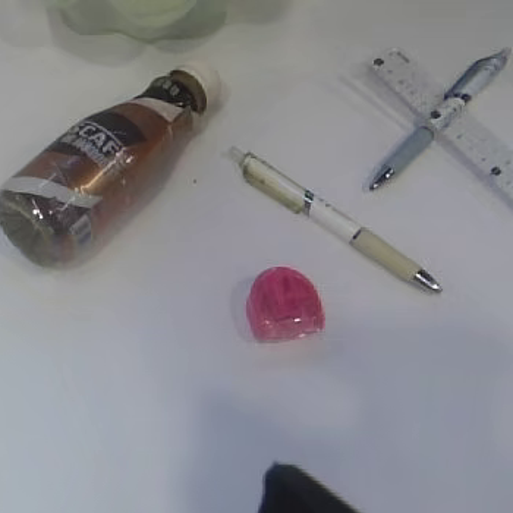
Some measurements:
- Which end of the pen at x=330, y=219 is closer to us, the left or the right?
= right
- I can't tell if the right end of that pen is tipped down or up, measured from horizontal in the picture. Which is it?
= down
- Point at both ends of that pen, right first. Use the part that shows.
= x=440, y=291 and x=228, y=152
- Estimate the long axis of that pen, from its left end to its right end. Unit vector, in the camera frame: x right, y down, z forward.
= [0.78, 0.58, -0.23]
